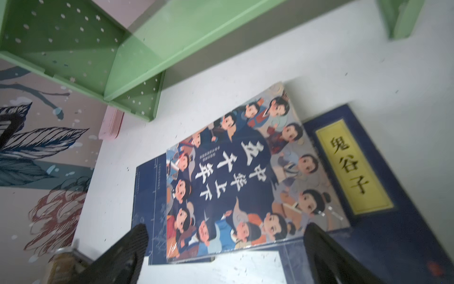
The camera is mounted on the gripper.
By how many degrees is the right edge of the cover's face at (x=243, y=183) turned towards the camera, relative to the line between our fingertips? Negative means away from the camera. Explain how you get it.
Normal (right, down, forward): x=-0.54, y=-0.31, z=-0.79
Line between the fingertips: x=1.00, y=0.00, z=0.01
Result: 33
